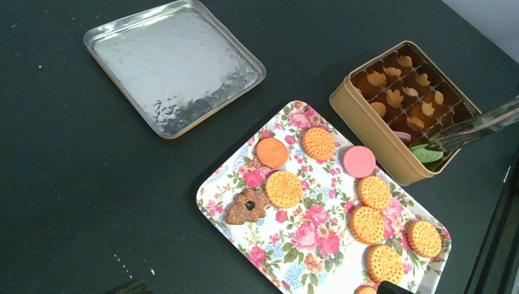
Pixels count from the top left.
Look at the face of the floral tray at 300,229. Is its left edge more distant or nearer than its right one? Nearer
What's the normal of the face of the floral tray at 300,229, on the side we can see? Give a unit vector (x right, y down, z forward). [0.24, -0.39, -0.89]
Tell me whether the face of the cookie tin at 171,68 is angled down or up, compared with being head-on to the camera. Up
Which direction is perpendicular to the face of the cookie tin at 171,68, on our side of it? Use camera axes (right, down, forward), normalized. [0.24, -0.40, -0.88]
